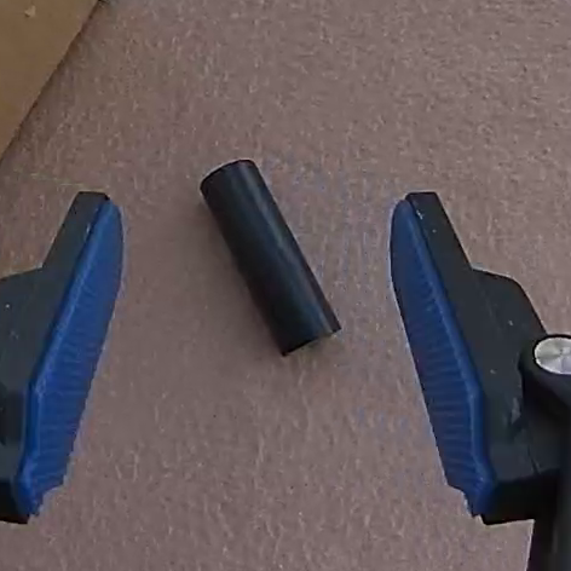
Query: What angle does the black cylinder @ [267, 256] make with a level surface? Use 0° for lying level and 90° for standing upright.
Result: 1 degree
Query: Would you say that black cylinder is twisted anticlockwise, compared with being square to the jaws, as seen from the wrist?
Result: yes
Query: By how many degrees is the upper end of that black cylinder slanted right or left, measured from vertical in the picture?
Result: left by 26 degrees
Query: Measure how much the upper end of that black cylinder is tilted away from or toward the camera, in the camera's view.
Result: away from the camera by 11 degrees
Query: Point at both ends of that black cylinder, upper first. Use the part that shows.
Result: [223, 165] and [311, 346]
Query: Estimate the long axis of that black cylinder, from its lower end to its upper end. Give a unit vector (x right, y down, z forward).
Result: x=-0.43, y=-0.89, z=0.15
